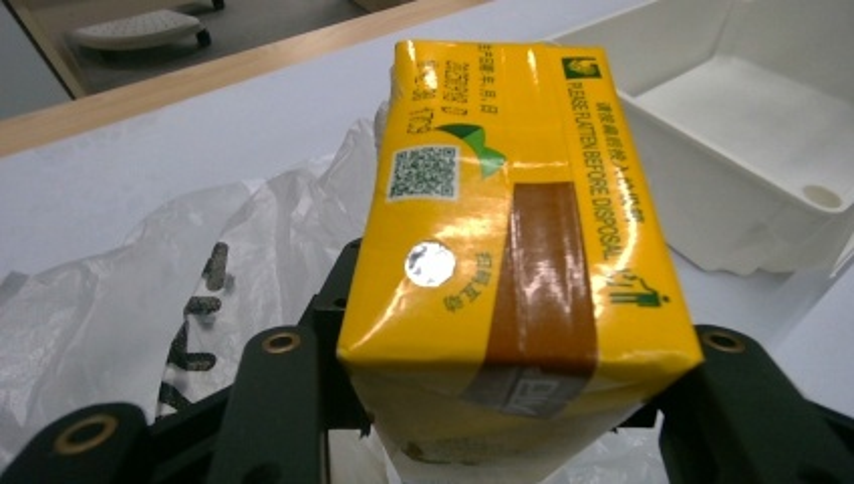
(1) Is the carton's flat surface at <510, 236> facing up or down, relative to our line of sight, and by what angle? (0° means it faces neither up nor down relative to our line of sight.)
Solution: up by 33 degrees
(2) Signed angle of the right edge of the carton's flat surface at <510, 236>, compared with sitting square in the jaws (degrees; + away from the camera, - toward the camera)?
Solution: 0
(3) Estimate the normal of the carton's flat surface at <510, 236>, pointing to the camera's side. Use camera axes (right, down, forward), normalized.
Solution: (-0.01, -0.53, -0.85)
